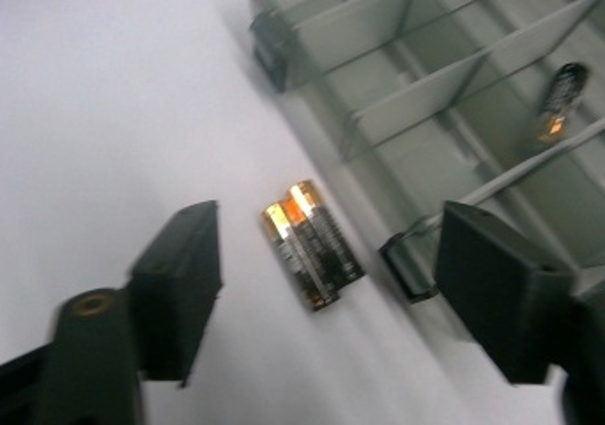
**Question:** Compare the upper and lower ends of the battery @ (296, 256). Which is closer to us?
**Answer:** The lower end.

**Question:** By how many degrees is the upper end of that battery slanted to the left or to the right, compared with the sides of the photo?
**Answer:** To the left by 33°.

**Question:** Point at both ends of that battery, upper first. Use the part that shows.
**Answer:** (265, 208) and (328, 305)

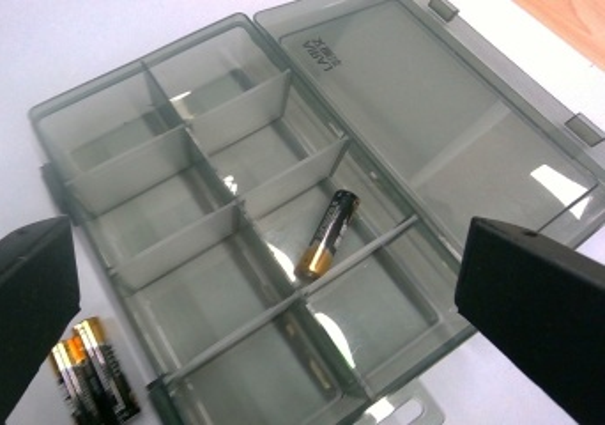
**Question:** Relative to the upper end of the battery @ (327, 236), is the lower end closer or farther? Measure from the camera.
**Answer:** Closer.

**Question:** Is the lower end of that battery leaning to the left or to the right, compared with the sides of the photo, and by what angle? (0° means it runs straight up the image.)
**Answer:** To the left by 26°.

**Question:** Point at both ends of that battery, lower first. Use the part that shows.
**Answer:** (306, 281) and (349, 191)

